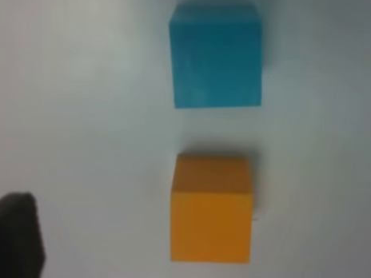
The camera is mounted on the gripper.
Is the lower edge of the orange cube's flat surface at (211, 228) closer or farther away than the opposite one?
farther away
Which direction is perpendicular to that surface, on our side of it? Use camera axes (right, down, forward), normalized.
x=-0.04, y=0.41, z=-0.91
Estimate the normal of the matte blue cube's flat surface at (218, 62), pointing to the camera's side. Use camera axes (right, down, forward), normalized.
x=-0.02, y=0.42, z=-0.91
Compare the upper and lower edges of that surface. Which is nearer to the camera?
upper
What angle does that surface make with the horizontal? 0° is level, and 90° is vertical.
2 deg
